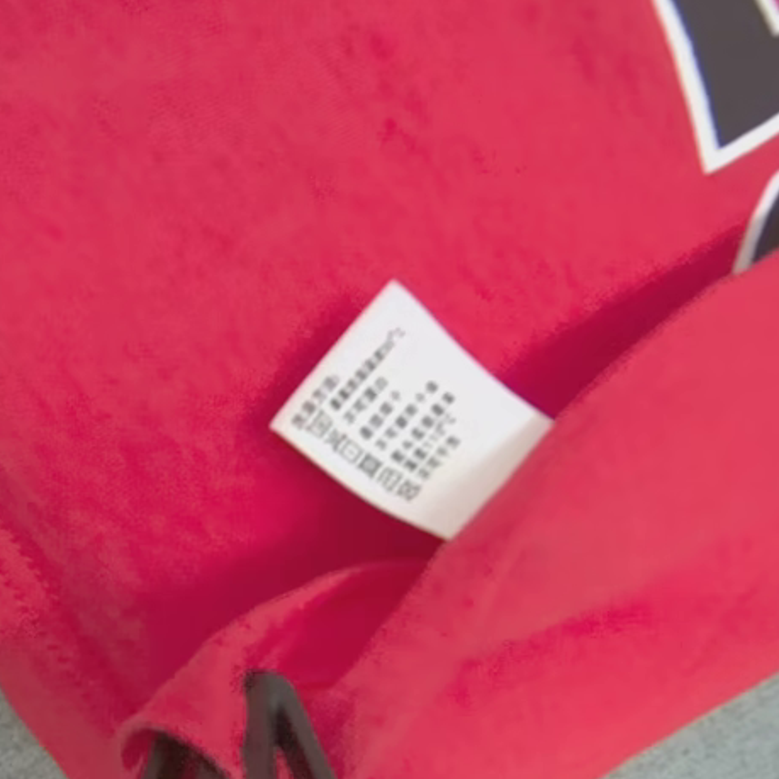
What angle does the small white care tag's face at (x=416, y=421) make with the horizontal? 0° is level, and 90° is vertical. 4°.
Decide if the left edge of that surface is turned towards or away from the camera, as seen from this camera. Towards the camera.
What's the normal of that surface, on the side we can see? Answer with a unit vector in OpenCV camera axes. x=0.30, y=0.06, z=-0.95
